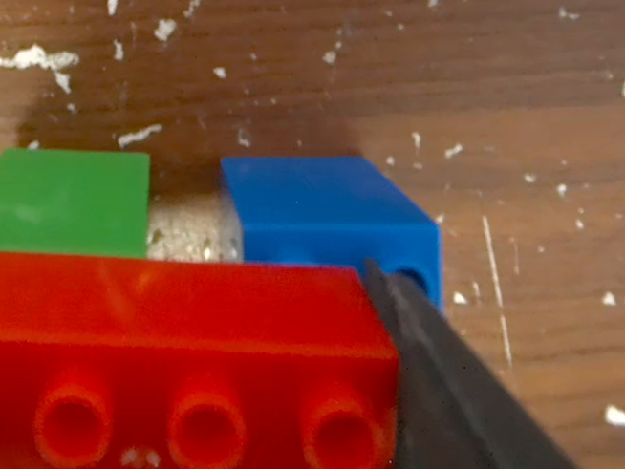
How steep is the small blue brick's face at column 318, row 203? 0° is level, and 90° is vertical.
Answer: 88 deg
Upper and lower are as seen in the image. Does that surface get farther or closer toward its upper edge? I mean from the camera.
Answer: Farther
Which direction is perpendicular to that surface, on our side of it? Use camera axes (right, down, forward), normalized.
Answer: (0.05, -0.91, -0.41)
